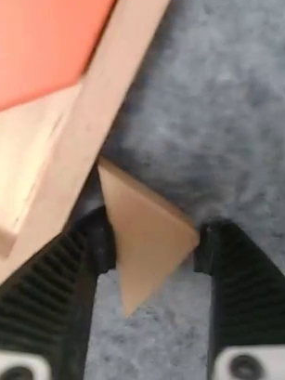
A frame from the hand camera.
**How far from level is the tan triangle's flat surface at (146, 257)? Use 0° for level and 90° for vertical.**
7 deg.

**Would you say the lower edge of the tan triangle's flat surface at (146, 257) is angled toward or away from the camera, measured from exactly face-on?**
Away.

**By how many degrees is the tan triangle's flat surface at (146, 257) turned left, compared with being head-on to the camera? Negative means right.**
1

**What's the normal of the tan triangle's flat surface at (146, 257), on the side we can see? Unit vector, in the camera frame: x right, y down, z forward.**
[-0.02, 0.57, -0.82]

